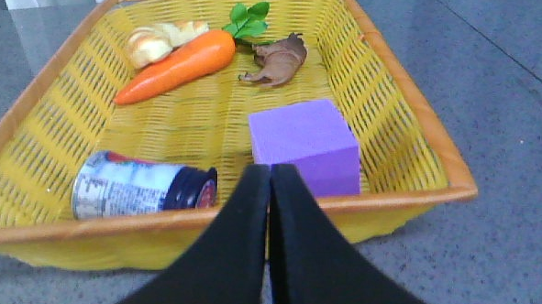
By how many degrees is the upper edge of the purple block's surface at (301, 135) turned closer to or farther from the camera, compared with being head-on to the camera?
Farther from the camera by 53°

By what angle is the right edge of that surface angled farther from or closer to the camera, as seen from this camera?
Closer to the camera by 4°

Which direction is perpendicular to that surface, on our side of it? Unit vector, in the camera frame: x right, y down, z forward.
x=-0.08, y=-0.77, z=-0.63

